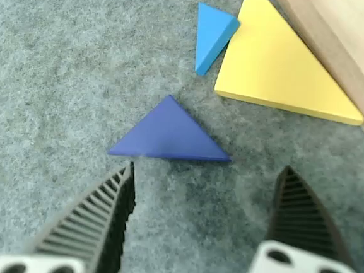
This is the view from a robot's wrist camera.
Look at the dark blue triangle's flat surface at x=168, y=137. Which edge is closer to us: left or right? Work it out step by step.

Normal (right, down, forward): (-0.26, -0.18, -0.95)
Result: the right edge

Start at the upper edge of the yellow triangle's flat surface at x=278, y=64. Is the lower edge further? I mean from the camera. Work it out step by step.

Normal (right, down, forward): (-0.23, -0.20, -0.95)
Result: nope

